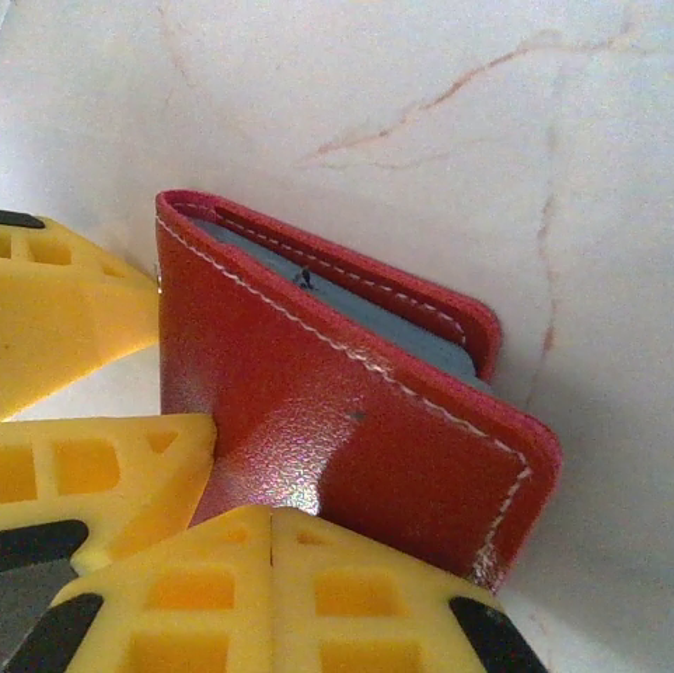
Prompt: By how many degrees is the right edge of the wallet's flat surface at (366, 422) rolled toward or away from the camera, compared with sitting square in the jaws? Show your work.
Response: Normal (right, down, forward): [-0.66, 0.29, -0.69]
Line between the fingertips: [0.99, 0.01, 0.12]
Result: 47° toward

